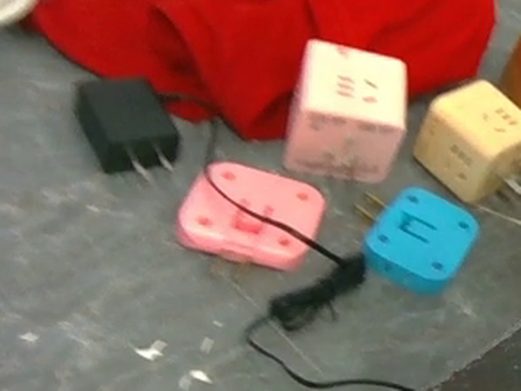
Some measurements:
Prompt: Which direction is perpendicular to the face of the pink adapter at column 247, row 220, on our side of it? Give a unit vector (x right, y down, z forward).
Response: (0.16, -0.62, -0.77)

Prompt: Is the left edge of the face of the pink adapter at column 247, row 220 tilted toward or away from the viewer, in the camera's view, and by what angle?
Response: 10 degrees toward the viewer

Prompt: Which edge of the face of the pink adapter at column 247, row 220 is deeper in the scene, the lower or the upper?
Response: The upper edge

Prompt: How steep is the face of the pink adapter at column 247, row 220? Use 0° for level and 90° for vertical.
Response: 1 degree

